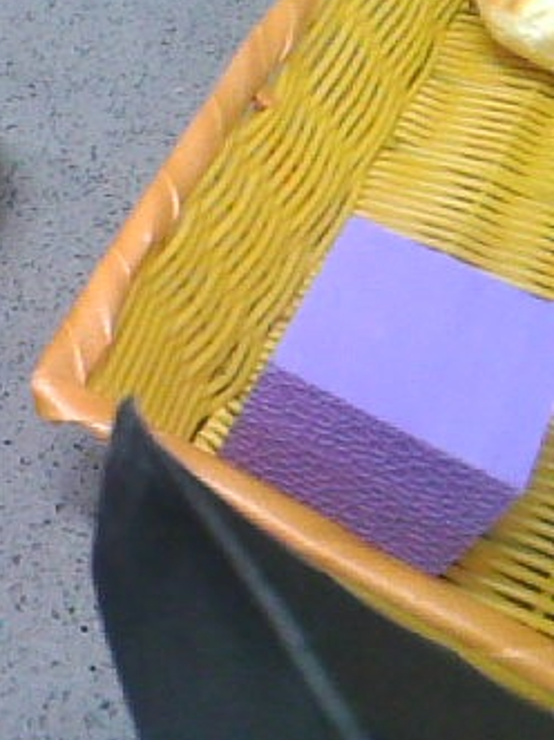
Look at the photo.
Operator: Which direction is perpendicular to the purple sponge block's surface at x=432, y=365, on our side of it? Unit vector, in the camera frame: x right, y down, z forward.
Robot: (0.30, -0.55, -0.78)
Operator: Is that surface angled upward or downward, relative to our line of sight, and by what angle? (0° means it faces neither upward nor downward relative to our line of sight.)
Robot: upward by 37°
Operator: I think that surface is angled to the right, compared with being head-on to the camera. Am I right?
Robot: yes
